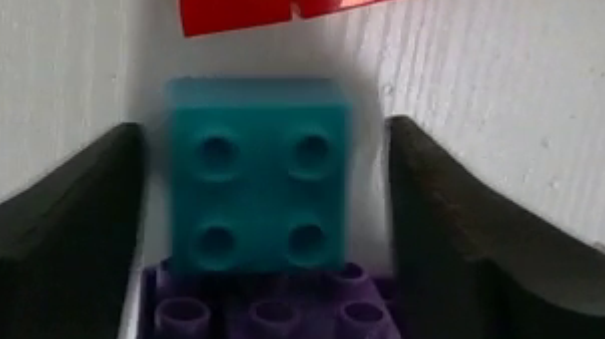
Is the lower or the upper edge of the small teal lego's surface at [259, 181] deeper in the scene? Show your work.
Normal (right, down, forward): (0.13, 0.36, -0.92)
Result: Lower

